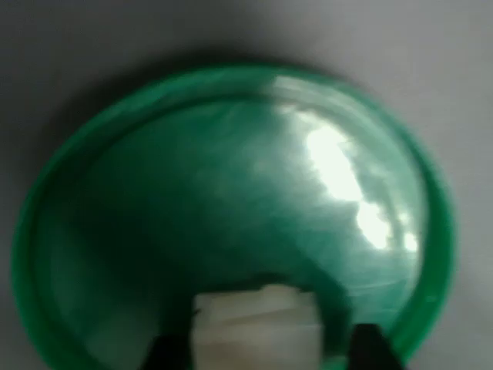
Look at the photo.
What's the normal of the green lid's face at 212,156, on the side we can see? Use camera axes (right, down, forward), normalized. (0.09, 0.40, -0.91)
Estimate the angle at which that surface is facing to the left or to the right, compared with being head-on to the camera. right by 1 deg
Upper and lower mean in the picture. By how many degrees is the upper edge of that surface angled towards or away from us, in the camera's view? towards by 20 deg
